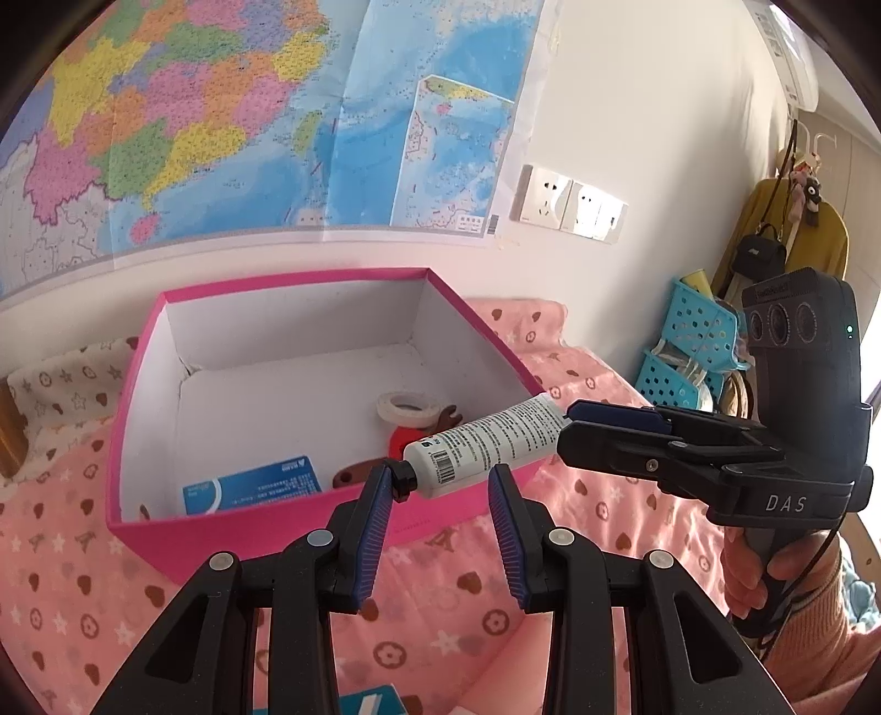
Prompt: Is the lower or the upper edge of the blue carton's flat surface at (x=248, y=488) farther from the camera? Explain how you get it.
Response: Normal (right, down, forward): x=0.25, y=-0.77, z=-0.58
Result: upper

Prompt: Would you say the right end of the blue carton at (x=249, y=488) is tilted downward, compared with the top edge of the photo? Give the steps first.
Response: Ends: right (x=316, y=472); left (x=183, y=502)
Result: no

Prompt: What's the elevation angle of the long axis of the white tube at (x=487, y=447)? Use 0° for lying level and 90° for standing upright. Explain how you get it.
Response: Ends: left (x=406, y=479); right (x=566, y=413)
Axis, right to left (right, down, forward): x=-0.84, y=0.18, z=-0.51
Up: x=0.23, y=-0.79, z=-0.56
Result: 3 deg

